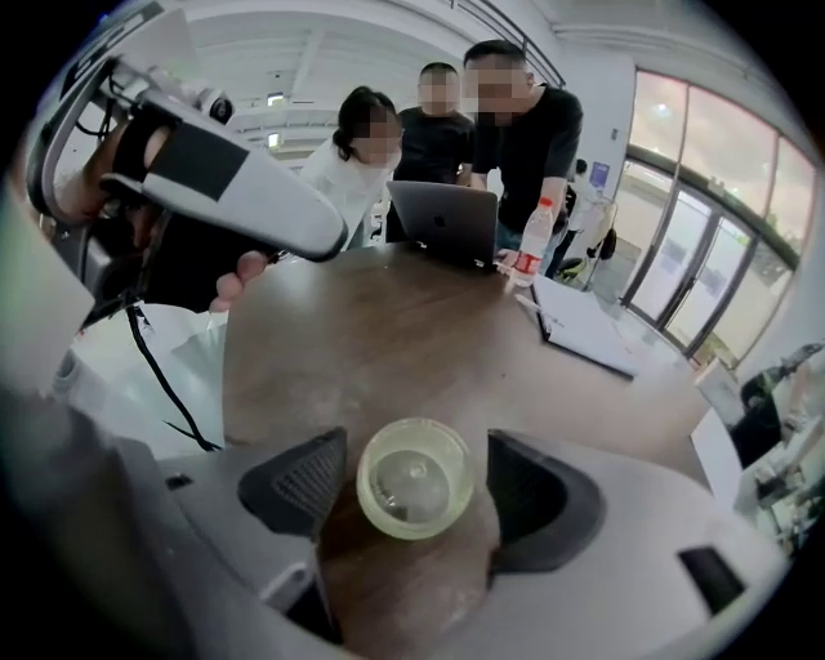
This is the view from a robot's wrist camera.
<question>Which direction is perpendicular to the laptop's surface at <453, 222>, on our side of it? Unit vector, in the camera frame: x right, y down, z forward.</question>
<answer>(-0.55, 0.82, -0.15)</answer>
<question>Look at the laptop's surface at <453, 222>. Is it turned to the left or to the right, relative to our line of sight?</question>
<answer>left</answer>
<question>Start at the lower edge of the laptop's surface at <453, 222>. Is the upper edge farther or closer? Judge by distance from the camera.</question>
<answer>closer</answer>
